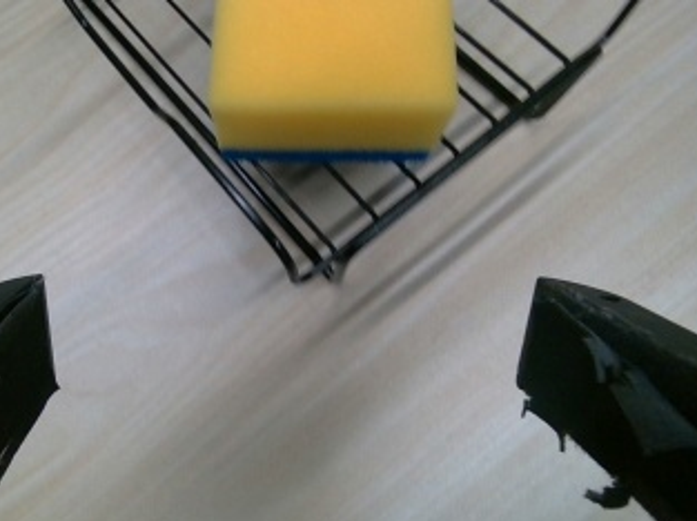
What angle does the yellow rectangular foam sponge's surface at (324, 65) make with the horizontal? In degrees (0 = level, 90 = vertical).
3 degrees

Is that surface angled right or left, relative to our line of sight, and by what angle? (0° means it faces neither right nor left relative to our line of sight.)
4 degrees right

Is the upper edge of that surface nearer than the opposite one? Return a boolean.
False

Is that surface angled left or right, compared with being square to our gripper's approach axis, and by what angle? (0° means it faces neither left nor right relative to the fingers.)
6 degrees left

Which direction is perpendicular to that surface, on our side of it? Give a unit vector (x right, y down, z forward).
x=0.13, y=-0.24, z=-0.96

